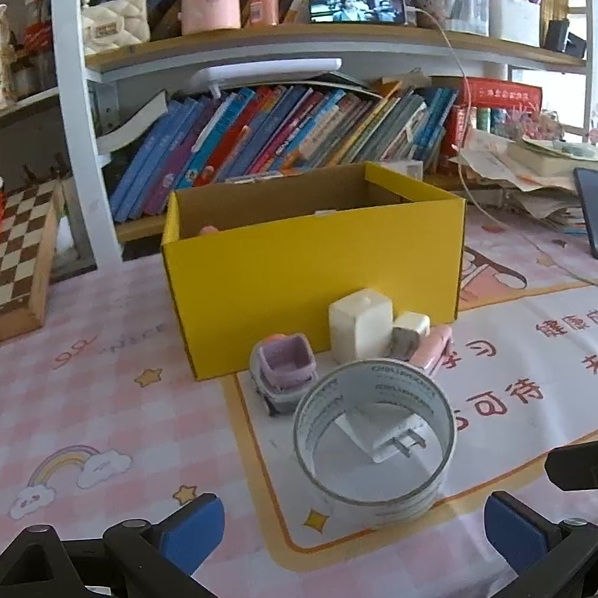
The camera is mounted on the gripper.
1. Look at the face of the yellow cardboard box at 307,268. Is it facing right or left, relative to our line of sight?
right
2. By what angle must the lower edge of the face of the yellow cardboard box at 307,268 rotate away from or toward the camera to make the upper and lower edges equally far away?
turn it 22° toward the camera
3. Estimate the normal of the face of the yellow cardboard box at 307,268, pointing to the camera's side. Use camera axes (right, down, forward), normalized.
[0.25, 0.42, -0.87]
